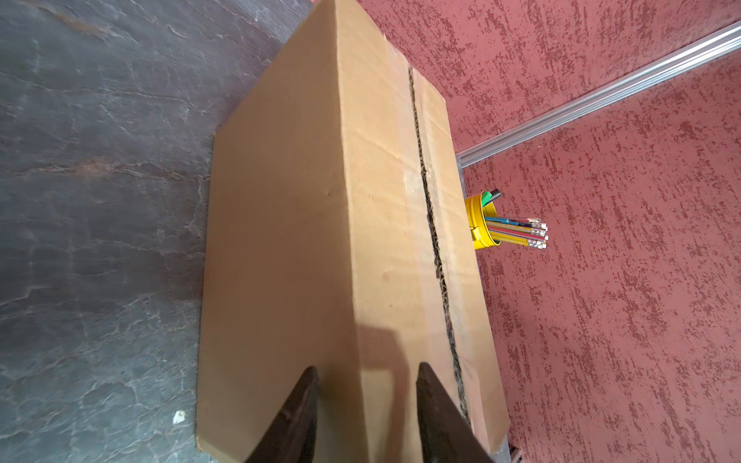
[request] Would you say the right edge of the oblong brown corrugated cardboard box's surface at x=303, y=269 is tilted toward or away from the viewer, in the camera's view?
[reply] Toward.
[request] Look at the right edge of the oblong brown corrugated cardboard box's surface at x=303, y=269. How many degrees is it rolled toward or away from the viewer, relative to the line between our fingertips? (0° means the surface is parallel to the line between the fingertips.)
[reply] Toward by 42 deg.
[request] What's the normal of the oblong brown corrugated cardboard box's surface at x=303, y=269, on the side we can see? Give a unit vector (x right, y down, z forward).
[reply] x=-0.66, y=-0.12, z=-0.74
